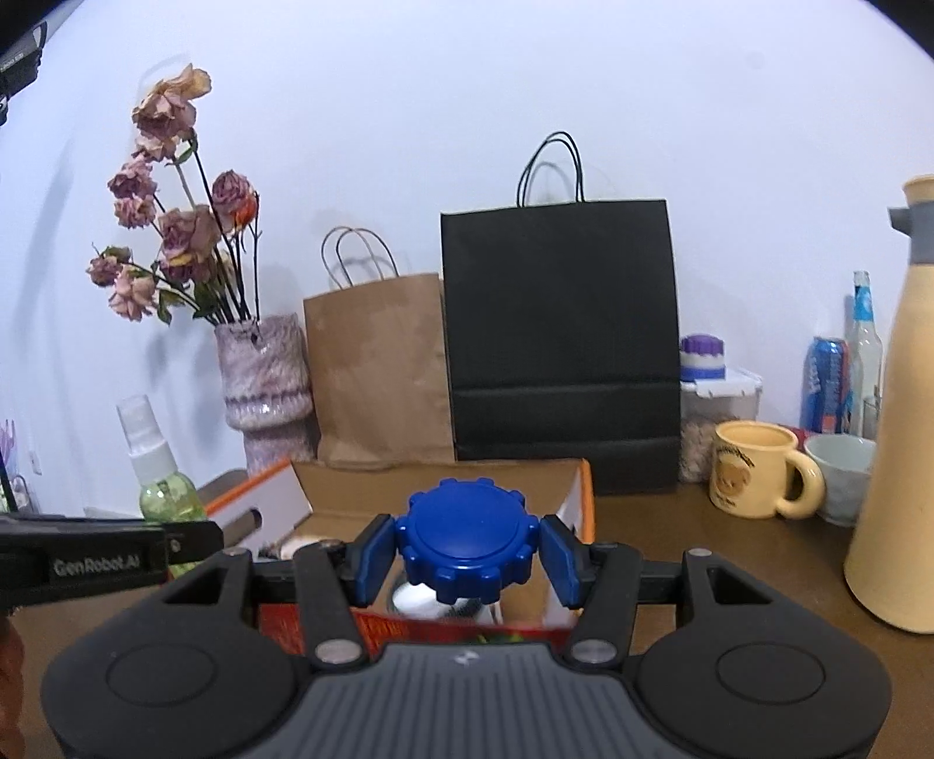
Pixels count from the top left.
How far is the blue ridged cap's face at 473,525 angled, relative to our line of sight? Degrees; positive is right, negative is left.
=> 1
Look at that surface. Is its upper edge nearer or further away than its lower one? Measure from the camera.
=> Further away
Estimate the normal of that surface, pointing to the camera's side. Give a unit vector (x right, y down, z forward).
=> (0.00, -0.88, -0.48)
